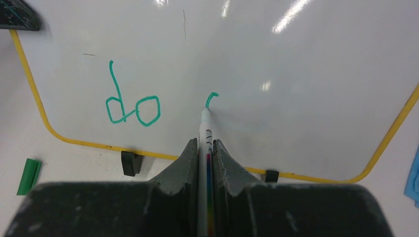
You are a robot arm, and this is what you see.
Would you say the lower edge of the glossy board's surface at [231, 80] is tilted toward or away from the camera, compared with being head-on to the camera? Away from the camera.
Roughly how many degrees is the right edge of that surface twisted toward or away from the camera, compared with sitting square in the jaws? Toward the camera by 8 degrees.
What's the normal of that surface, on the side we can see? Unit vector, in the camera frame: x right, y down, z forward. [-0.14, 0.49, -0.86]
